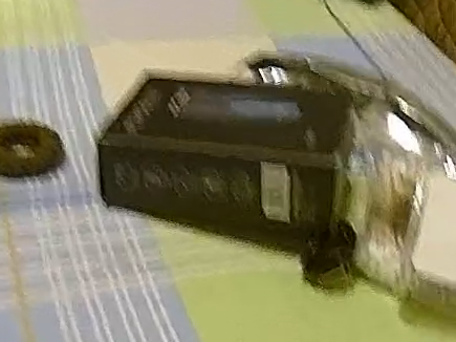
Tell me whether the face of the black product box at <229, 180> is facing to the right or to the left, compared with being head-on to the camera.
left
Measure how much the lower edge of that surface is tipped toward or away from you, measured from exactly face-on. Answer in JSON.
{"direction": "away", "degrees": 33}
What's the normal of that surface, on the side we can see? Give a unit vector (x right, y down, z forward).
(-0.24, 0.52, -0.82)
